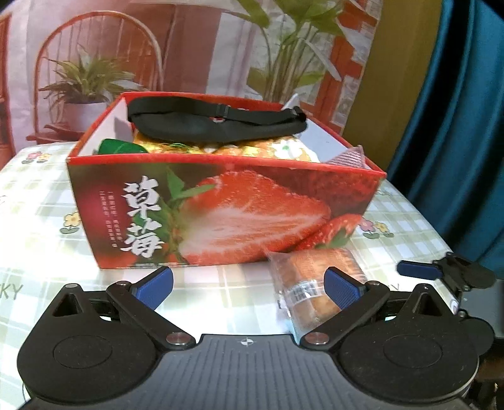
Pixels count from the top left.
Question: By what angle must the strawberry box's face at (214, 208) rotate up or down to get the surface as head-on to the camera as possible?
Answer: Turn it up by 38 degrees

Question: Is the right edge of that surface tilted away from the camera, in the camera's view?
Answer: Yep

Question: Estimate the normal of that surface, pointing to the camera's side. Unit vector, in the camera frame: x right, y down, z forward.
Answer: (0.29, 0.59, -0.75)

